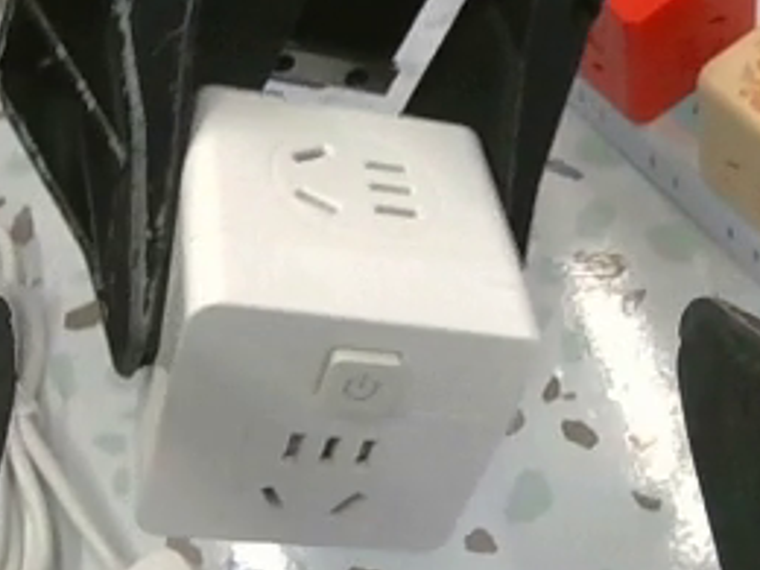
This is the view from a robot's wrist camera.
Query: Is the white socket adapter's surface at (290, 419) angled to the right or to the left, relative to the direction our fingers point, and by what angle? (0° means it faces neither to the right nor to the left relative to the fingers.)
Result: 8° right
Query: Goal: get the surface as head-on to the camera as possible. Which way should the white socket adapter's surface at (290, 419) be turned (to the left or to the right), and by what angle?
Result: turn it 8° left
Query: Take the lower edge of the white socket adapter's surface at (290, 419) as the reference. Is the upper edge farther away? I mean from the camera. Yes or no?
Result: no
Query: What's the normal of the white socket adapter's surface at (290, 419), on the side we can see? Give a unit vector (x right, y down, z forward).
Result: [0.15, 0.66, -0.73]
